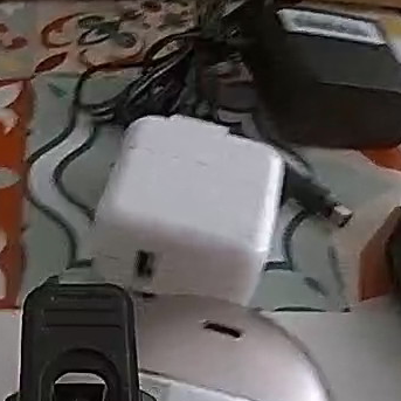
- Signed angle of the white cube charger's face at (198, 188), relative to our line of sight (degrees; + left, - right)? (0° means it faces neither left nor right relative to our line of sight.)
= -13
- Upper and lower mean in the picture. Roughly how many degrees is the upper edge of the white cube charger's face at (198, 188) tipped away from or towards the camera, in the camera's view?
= Away by 42°
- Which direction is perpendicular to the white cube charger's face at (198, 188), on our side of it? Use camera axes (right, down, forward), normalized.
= [0.18, -0.65, -0.74]
